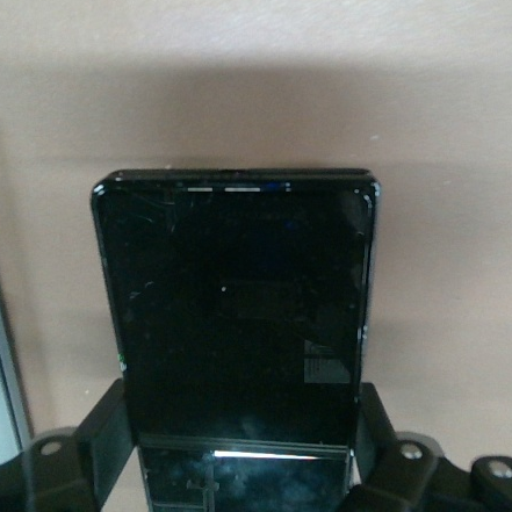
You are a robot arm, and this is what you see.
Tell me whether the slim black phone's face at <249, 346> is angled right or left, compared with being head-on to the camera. Left
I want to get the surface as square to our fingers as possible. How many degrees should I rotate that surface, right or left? Turn it right by 4 deg
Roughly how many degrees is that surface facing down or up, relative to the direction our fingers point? Down by 15 deg
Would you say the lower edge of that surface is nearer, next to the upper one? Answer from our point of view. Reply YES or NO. NO
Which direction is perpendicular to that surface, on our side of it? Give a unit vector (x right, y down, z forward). (-0.10, 0.41, -0.91)
